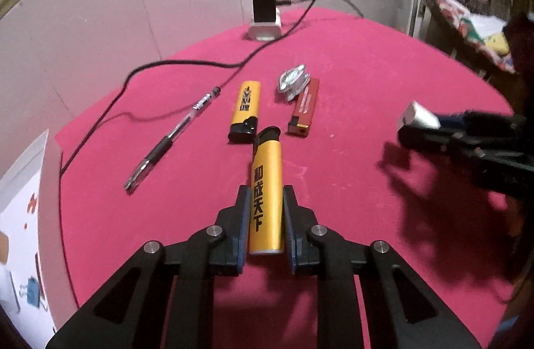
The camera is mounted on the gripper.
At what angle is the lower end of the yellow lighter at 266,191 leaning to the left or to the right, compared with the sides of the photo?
1 degree to the left.
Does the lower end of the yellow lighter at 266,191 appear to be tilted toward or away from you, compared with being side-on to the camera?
Toward me.
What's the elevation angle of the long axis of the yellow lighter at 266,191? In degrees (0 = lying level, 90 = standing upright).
0 degrees.
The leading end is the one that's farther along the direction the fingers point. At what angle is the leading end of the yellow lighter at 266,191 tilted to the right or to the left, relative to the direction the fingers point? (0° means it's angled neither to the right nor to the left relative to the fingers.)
2 degrees to the right.
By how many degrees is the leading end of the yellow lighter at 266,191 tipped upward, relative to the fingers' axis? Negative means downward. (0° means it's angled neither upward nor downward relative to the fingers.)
36
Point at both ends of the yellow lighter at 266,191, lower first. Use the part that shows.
265,255 and 268,126
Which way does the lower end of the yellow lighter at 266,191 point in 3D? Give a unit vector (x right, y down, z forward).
x=-0.02, y=0.86, z=-0.51
